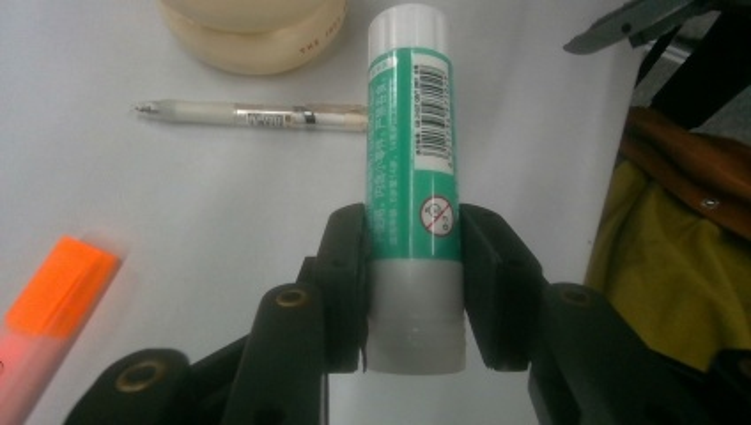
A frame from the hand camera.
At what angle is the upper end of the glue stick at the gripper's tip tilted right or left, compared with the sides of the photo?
Left by 1°
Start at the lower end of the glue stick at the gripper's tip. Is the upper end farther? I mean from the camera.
Yes
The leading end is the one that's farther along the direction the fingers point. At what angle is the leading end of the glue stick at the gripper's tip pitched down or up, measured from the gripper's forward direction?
Up by 60°
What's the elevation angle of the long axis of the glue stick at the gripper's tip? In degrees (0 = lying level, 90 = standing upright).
4°
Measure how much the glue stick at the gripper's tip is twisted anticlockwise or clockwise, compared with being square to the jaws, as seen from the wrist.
0°
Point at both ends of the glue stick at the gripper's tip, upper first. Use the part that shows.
(406, 4) and (414, 374)
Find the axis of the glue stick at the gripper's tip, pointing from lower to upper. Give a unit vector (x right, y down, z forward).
(0.00, -0.98, 0.22)
